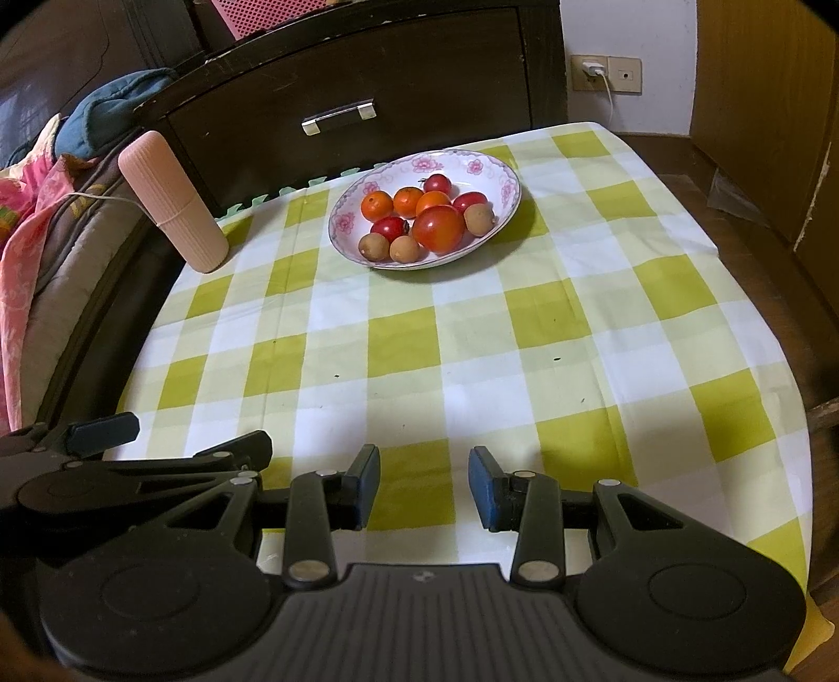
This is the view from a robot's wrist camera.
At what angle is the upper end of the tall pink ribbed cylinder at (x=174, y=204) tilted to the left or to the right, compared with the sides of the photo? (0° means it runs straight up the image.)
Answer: 32° to the left.
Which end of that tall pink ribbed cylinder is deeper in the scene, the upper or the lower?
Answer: The lower end.
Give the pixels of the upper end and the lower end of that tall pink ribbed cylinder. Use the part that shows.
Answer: (x=135, y=139) and (x=217, y=267)
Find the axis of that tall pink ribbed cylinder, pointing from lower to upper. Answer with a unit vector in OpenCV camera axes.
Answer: [-0.18, -0.58, -0.79]
